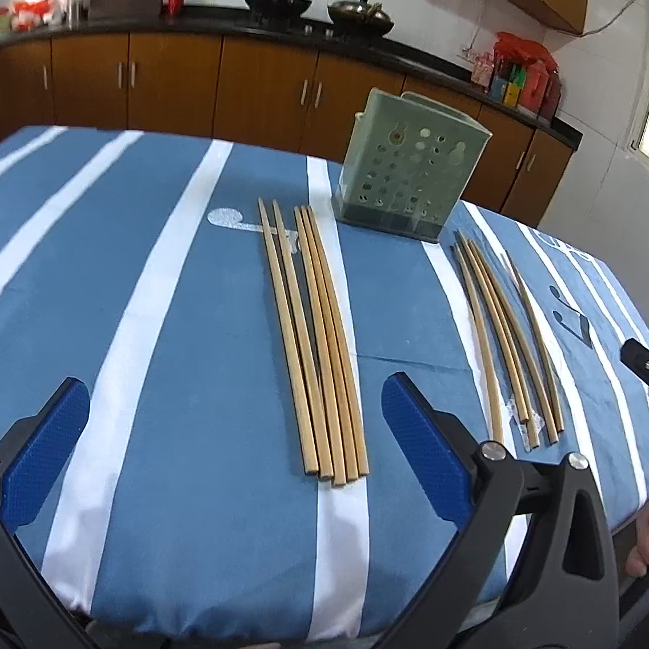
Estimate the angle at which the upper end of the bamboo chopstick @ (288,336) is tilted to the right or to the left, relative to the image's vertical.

To the left by 11 deg.

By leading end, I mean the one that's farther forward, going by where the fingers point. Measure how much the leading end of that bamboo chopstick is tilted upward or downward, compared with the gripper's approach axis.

Upward by 27 deg.

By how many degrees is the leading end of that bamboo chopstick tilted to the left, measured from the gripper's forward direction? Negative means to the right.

3

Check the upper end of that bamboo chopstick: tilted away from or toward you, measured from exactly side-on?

Away from me.

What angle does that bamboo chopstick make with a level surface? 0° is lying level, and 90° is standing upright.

0 deg.

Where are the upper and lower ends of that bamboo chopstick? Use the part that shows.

(259,198) and (313,473)

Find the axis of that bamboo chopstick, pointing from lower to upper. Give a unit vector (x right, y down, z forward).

[-0.23, -0.77, 0.60]

